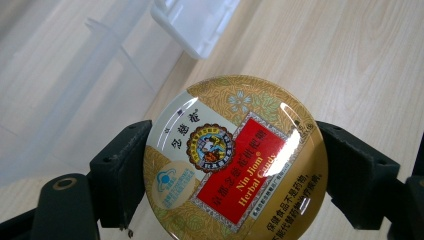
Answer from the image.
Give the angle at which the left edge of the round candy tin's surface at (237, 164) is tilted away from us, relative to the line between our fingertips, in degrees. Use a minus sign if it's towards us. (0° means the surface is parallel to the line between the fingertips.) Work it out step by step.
Normal (right, down, forward): x=-0.03, y=-0.07, z=-1.00
Line between the fingertips: x=1.00, y=0.00, z=0.00
Result: 2
